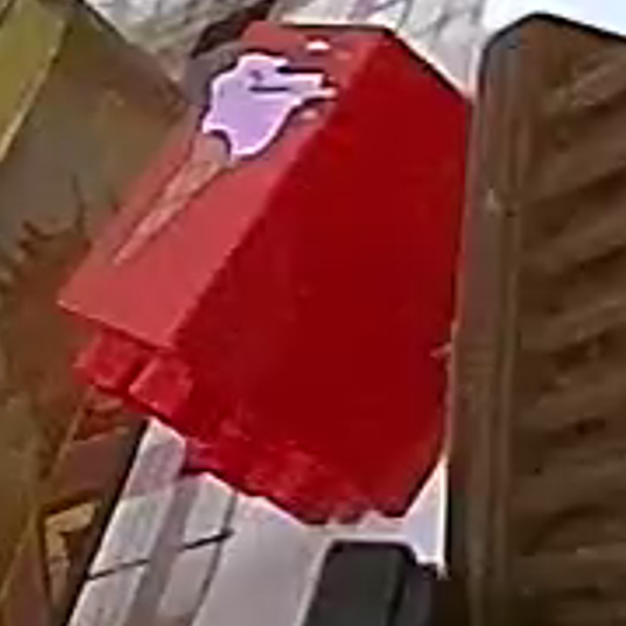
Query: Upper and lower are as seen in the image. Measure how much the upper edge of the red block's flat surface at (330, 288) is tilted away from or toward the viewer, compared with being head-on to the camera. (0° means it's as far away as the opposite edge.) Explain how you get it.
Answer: Normal (right, down, forward): [0.44, 0.13, -0.89]
Result: Toward the viewer by 8 degrees.
